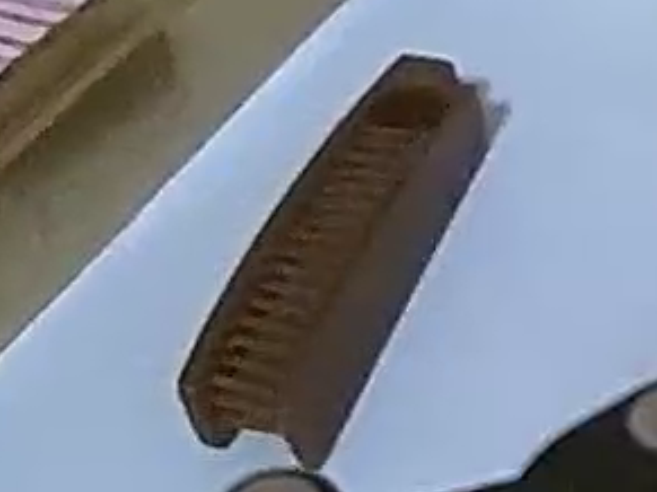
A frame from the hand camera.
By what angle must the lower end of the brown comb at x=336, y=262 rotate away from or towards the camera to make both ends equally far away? Turn it away from the camera by 39 degrees
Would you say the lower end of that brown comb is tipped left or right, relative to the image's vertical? Left
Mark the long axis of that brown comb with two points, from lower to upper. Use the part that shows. x=227, y=458 and x=454, y=69
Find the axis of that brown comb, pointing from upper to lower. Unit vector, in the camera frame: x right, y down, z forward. [-0.43, 0.66, -0.62]
